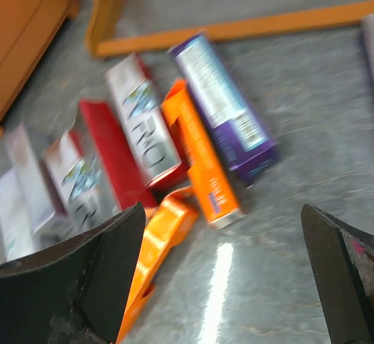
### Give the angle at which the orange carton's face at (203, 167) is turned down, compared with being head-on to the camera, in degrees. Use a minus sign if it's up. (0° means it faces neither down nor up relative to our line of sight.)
-16

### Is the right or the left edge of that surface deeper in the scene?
left

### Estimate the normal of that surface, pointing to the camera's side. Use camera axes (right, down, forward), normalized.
x=-0.47, y=-0.24, z=-0.85

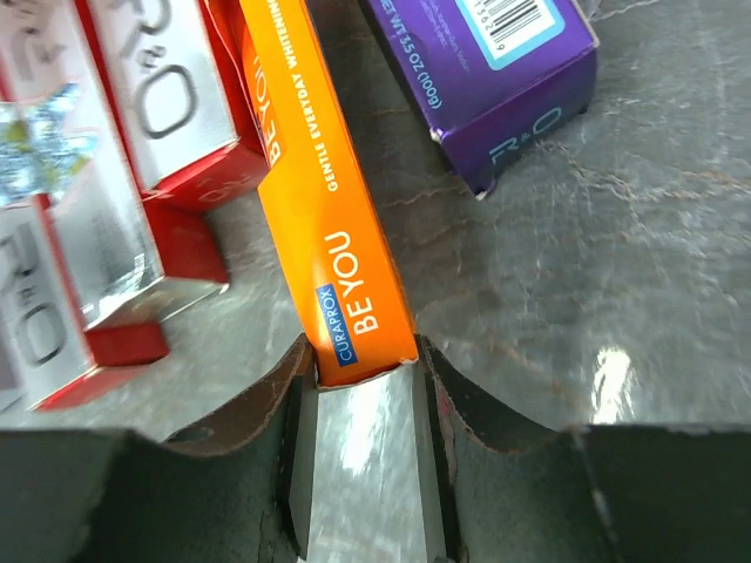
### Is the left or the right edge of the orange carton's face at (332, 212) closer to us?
right

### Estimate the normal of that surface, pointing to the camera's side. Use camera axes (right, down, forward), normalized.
x=-0.12, y=-0.04, z=-0.99

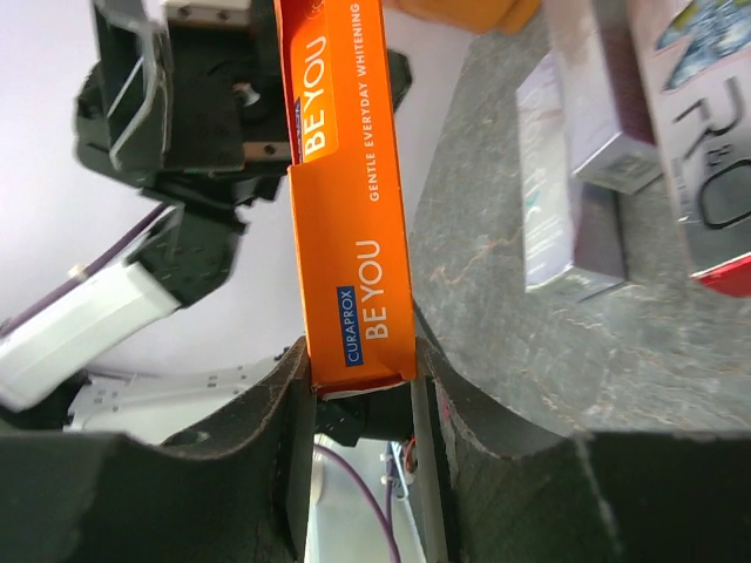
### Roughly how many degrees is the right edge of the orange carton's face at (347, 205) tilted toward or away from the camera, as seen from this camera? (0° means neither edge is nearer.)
3° away

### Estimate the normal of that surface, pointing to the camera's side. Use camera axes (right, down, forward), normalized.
x=0.11, y=-0.08, z=-0.99

